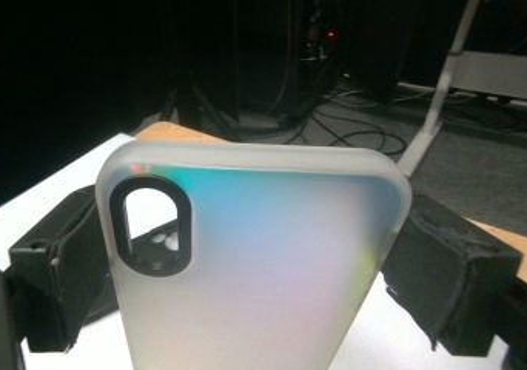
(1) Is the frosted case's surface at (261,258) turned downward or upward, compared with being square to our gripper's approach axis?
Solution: down
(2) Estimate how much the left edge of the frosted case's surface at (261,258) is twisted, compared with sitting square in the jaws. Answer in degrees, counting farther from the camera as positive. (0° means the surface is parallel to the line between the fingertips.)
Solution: 2
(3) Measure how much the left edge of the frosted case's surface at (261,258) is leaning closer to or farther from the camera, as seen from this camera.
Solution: closer by 8 deg
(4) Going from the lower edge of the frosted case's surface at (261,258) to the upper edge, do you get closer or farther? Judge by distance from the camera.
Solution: closer
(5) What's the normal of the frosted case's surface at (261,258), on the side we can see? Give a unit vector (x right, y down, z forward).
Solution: (0.11, 0.50, -0.86)
